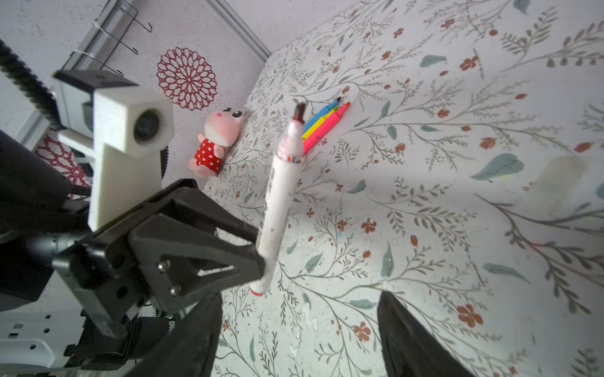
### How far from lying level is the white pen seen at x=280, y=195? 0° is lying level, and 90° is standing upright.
30°

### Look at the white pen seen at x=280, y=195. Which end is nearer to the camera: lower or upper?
upper

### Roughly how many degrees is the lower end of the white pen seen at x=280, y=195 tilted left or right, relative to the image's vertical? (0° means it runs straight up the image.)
12° left

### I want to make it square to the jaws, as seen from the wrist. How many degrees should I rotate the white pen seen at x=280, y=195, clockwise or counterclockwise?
turn it 13° counterclockwise

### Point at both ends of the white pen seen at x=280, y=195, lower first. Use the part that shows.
x=259, y=296 and x=300, y=102

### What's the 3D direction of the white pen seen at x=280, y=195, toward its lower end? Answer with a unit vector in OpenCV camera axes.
[-0.23, 0.84, 0.49]

